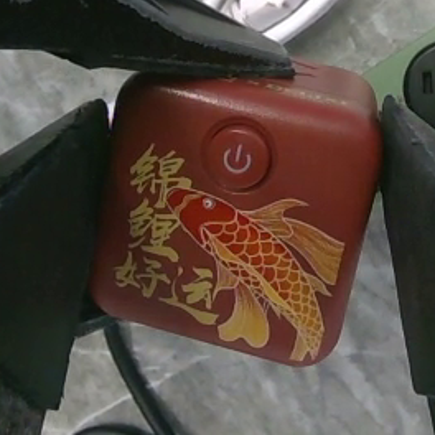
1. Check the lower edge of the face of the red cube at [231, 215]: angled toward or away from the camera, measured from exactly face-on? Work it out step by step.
Normal (right, down, forward): x=-0.15, y=0.37, z=-0.92
Result: away from the camera
